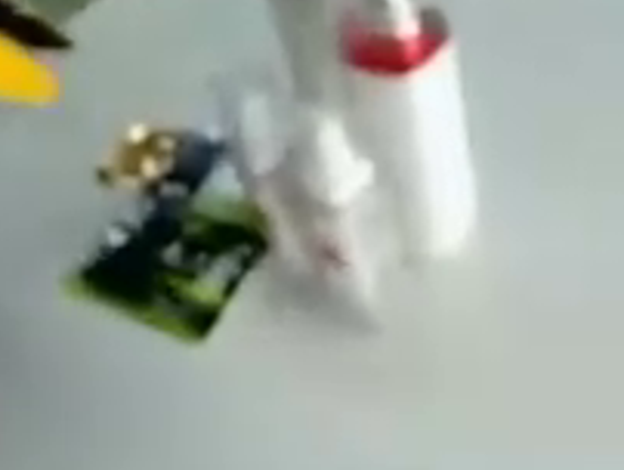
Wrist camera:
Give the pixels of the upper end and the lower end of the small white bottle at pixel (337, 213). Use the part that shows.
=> (313, 108) and (362, 319)
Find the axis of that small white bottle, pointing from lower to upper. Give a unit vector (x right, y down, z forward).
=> (-0.20, -0.76, -0.62)
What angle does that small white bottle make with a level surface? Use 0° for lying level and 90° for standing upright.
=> 84 deg
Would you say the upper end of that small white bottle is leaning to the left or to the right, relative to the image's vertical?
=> left
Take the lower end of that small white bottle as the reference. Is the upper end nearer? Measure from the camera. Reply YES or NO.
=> YES
